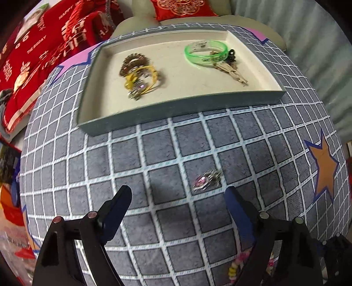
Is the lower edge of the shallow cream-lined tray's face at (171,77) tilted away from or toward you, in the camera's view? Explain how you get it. Normal (right, down, forward): [-0.02, -0.36, -0.93]
Result: Toward
